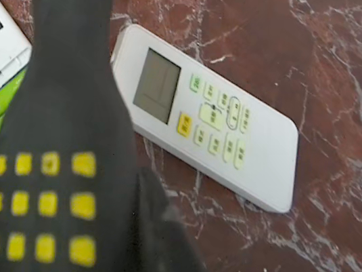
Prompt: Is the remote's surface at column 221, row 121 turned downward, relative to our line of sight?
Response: no

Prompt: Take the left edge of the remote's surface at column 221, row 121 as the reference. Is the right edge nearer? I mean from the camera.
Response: no

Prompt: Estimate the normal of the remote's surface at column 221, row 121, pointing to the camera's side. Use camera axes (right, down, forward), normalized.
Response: [0.53, -0.14, -0.83]

